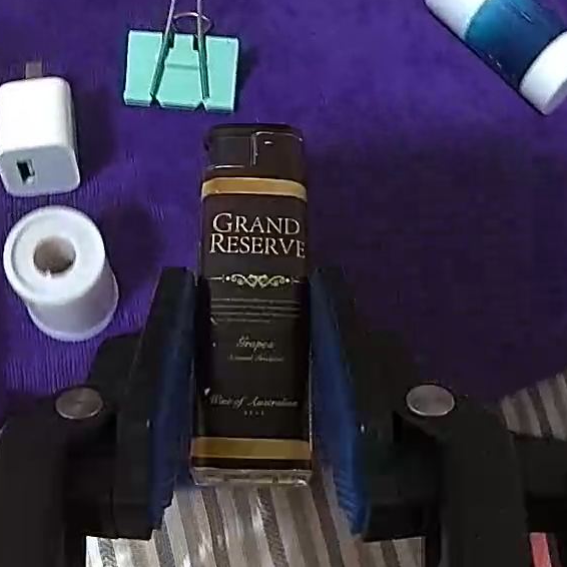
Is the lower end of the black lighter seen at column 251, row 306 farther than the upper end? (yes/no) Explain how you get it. Ends: lower column 249, row 485; upper column 254, row 125
Axis, upper to lower (right, down, forward): x=0.01, y=0.96, z=-0.29
Result: No
